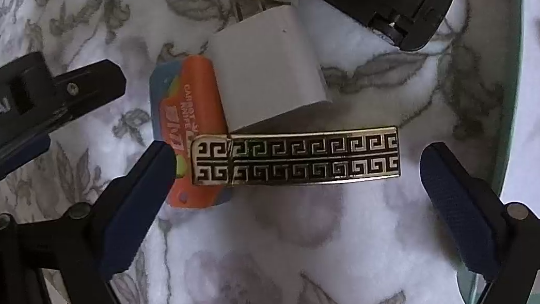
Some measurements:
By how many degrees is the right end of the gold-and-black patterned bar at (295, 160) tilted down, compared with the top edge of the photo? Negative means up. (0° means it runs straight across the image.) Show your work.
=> Ends: right (401, 153); left (189, 160)
Result: -2
